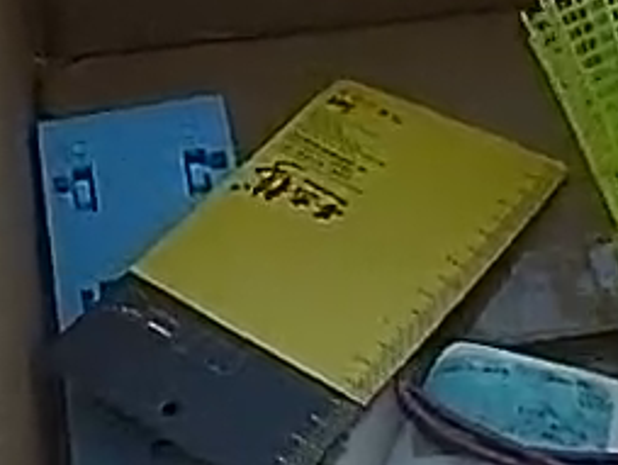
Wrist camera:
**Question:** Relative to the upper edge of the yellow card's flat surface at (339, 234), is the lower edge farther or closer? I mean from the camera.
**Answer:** closer

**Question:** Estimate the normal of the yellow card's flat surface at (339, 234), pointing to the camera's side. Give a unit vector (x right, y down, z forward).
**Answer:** x=0.09, y=-0.71, z=-0.70

